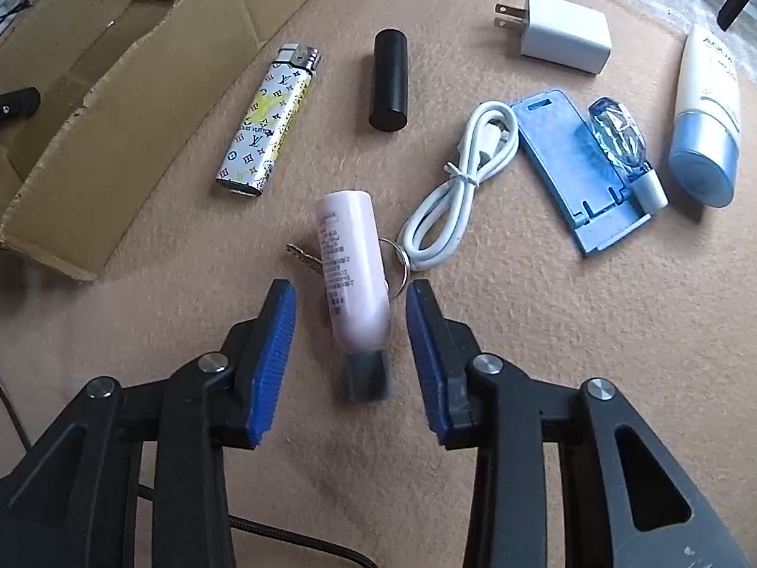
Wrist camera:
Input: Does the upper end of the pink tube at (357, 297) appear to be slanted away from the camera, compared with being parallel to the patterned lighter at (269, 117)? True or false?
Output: false
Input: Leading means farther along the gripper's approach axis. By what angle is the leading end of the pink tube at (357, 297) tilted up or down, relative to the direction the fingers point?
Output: up by 60 degrees
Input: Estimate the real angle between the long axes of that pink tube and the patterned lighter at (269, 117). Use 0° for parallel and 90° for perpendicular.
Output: 27 degrees
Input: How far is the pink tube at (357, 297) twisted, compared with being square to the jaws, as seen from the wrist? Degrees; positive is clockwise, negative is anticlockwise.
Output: -9
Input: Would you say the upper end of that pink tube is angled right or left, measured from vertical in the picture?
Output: left
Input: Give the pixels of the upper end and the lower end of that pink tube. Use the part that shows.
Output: (342, 191) and (373, 402)
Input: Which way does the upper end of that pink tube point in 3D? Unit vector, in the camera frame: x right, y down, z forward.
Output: [-0.15, -0.99, 0.01]
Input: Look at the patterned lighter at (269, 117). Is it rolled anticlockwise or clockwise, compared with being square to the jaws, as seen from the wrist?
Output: clockwise
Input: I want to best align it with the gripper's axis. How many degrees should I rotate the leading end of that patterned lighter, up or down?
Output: turn it down by 52 degrees
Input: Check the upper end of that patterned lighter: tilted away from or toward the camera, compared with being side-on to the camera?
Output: away
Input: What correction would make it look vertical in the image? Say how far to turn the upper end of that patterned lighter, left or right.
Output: turn it left by 26 degrees
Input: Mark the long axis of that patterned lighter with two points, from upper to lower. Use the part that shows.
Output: (307, 44) and (234, 192)
